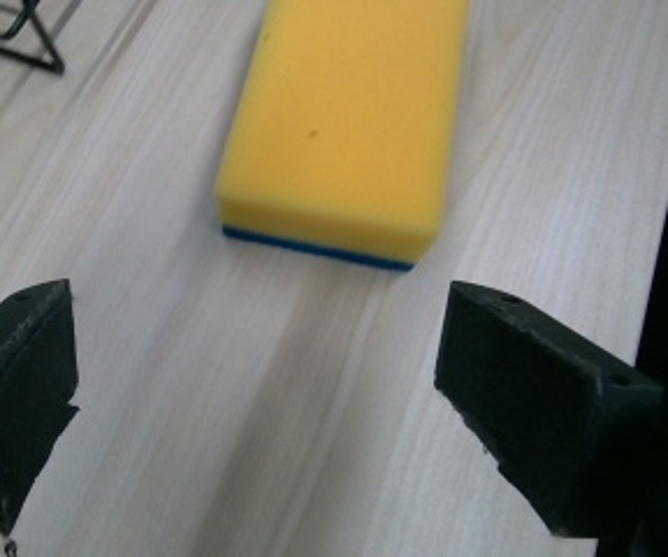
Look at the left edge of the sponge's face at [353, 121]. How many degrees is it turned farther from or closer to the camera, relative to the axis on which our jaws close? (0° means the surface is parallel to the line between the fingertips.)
5° farther
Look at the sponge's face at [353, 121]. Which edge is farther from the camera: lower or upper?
Upper
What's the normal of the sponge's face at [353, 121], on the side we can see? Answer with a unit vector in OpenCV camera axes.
x=0.14, y=-0.32, z=-0.94
